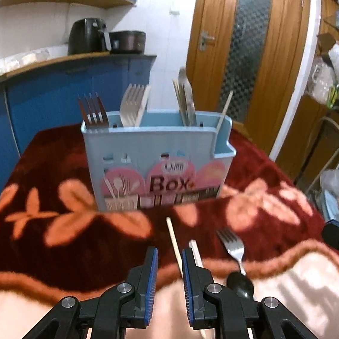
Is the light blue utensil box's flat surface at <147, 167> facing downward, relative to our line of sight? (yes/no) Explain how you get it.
Normal (right, down, forward): [0.23, 0.56, -0.80]
Result: Yes.
